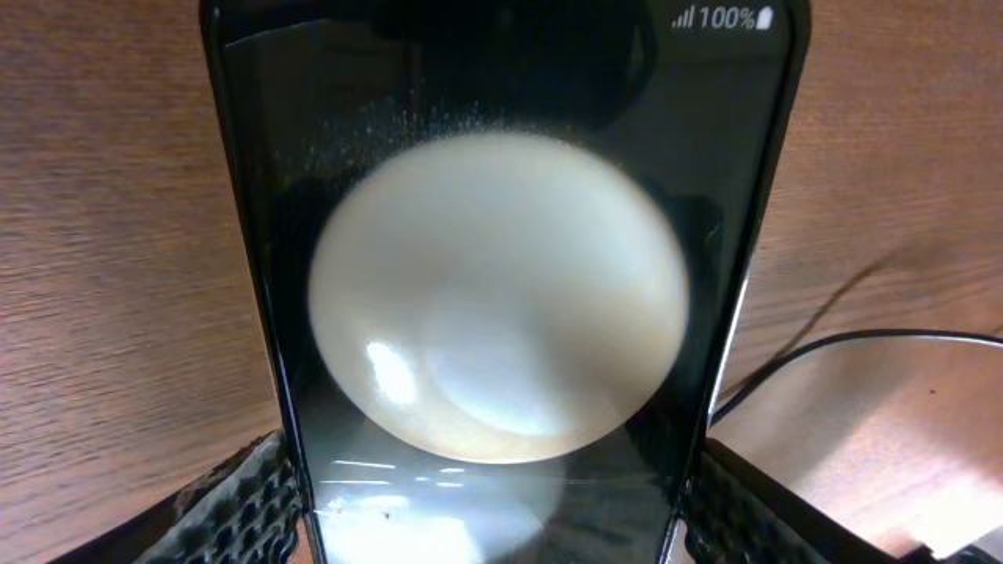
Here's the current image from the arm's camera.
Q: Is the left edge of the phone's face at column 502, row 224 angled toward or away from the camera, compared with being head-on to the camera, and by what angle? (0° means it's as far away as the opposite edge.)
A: 0°
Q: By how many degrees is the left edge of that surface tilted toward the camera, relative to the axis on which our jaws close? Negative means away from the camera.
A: 0
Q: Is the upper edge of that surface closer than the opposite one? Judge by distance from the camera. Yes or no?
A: yes
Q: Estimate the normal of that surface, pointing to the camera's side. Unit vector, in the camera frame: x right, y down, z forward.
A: [0.00, 0.38, -0.92]
